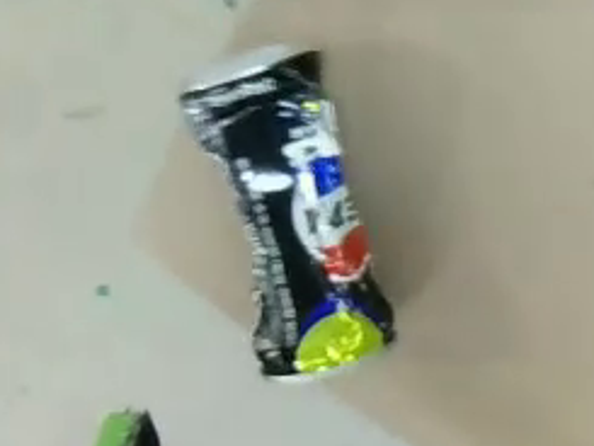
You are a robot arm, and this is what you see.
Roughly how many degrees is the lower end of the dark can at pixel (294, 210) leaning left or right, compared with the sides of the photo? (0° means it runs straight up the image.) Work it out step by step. Ends: lower (341, 368); upper (248, 52)
Result: Right by 17 deg.
